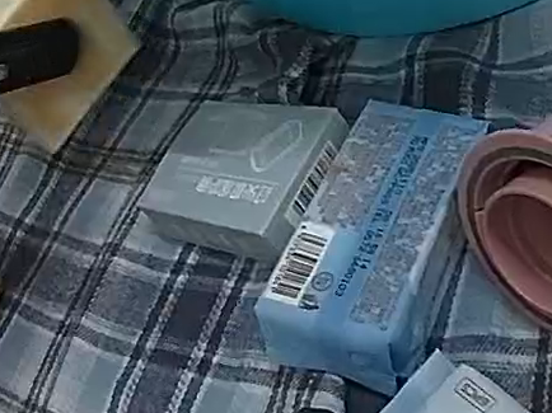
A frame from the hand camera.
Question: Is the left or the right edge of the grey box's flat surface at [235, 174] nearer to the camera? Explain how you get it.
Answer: Normal (right, down, forward): x=-0.51, y=-0.56, z=-0.65
Result: Right

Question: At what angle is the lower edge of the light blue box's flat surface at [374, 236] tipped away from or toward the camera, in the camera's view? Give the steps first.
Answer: Normal (right, down, forward): x=-0.41, y=-0.60, z=-0.69
Result: Toward by 37°

